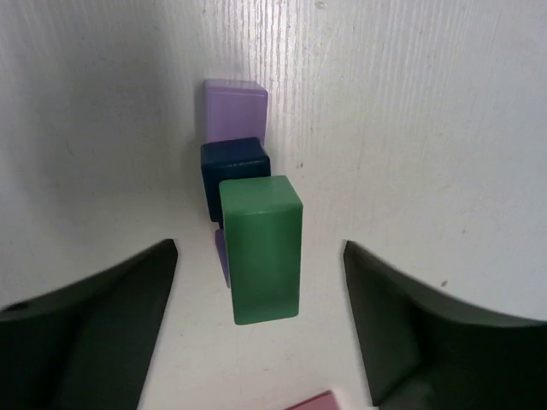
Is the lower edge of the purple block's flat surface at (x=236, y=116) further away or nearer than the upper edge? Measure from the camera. Further away
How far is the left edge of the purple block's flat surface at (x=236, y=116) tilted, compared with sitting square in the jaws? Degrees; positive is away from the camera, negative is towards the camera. -13
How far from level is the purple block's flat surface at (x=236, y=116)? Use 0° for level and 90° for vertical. 2°
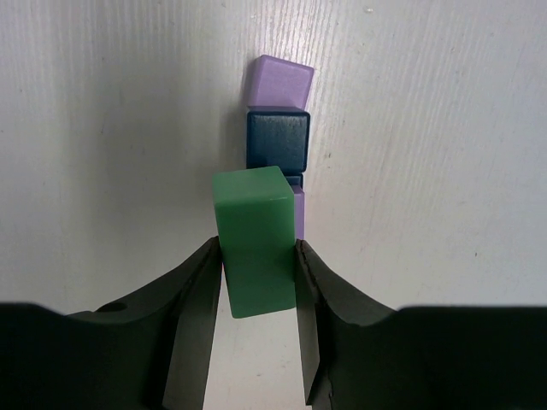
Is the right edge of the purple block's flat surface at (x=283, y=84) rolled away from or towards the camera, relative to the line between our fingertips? Away from the camera
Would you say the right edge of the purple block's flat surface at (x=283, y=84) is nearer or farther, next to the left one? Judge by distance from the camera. Farther
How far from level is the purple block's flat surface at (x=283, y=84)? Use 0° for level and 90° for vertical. 2°
